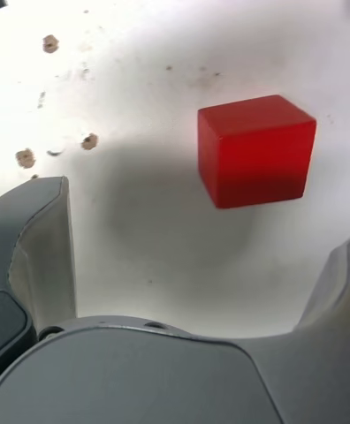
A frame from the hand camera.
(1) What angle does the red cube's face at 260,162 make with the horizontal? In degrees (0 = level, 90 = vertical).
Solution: 2 degrees.
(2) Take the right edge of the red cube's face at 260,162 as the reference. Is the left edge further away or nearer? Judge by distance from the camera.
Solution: Nearer.
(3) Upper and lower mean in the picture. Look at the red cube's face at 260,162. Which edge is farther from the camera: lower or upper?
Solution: The lower edge.
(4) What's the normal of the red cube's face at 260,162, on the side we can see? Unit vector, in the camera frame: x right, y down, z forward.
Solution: (0.14, 0.57, -0.81)
